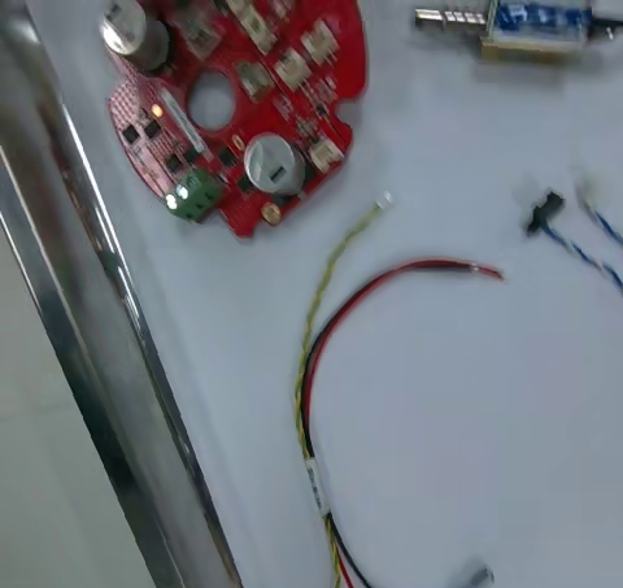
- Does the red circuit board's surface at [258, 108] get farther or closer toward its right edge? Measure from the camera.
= closer
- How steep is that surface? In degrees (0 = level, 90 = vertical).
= 11 degrees
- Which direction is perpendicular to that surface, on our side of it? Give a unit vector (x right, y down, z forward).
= x=-0.27, y=0.12, z=-0.96
